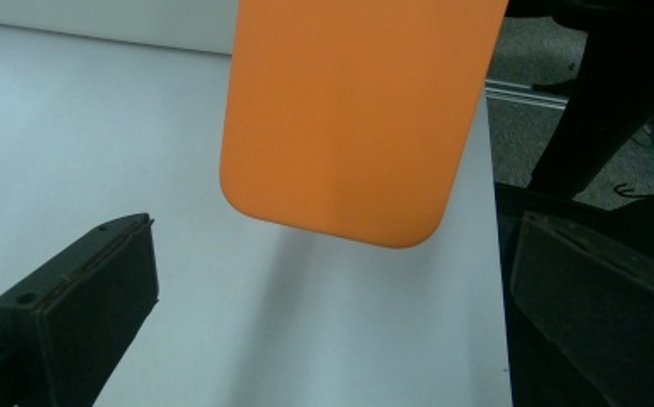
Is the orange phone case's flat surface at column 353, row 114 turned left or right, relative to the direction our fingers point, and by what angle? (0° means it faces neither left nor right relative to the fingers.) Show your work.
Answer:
Normal (right, down, forward): (-0.10, 0.26, -0.96)
Fingers: (-0.08, -0.32, 0.94)
Result: left by 10°
